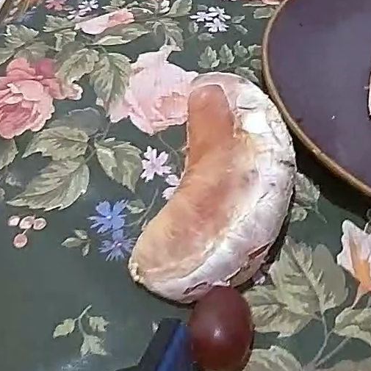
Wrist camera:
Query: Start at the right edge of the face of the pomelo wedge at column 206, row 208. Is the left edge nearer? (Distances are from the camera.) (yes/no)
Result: No
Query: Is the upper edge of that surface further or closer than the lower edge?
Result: Further
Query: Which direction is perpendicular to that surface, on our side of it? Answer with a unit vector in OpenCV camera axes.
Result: x=-0.42, y=-0.58, z=-0.70
